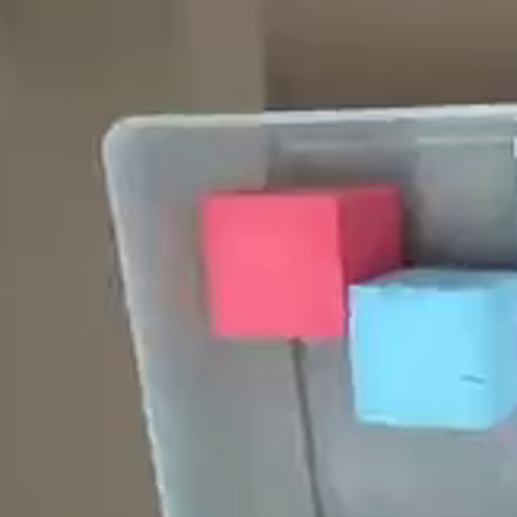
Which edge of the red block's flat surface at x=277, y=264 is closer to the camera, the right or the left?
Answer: the right edge
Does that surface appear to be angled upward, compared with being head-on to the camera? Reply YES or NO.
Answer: NO
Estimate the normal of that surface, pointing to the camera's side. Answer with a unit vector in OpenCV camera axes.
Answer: [-0.49, 0.17, -0.86]
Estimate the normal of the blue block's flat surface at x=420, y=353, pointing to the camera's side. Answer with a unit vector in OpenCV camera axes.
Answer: [-0.48, 0.14, -0.87]
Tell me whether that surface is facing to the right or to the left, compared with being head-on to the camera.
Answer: to the left
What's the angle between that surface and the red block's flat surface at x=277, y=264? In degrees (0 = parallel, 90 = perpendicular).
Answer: 2°
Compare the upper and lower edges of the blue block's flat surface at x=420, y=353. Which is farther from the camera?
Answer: the lower edge
